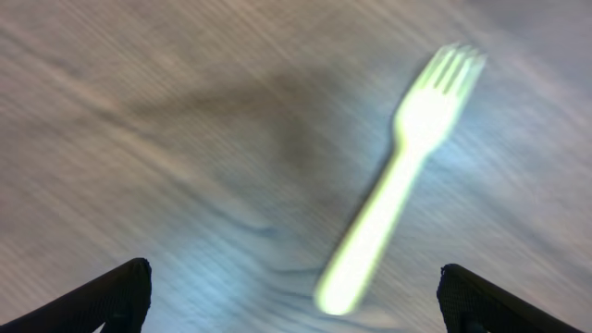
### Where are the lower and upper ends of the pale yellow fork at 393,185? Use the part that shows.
330,315 and 461,44

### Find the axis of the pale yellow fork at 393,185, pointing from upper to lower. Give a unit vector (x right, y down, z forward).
(-0.39, 0.91, 0.14)

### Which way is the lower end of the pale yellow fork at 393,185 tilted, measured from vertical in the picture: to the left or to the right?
left

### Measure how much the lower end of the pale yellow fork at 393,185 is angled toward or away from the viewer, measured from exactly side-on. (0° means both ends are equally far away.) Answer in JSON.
{"direction": "away", "degrees": 4}

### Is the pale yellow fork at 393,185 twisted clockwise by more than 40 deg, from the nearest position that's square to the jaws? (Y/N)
N

